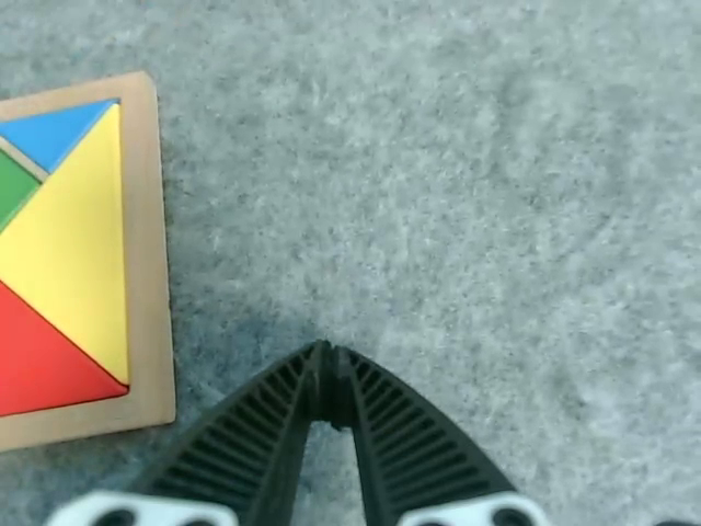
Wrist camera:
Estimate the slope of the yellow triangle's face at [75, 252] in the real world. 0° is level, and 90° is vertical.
2 degrees
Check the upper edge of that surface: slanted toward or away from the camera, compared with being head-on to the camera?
away
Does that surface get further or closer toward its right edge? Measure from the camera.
closer
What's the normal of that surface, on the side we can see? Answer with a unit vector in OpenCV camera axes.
(-0.09, -0.28, -0.95)
